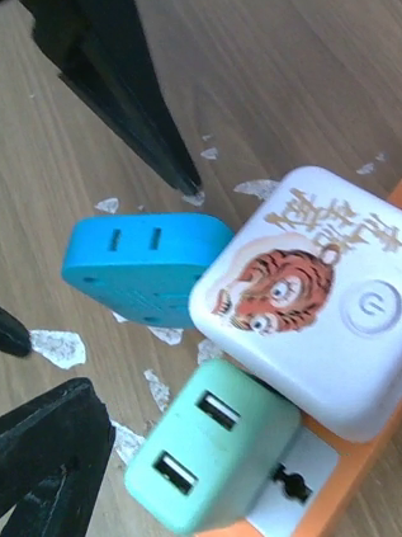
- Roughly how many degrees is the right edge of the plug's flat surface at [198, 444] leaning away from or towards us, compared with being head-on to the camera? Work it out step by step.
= Normal (right, down, forward): [-0.34, -0.37, -0.87]
Result: 20° towards us
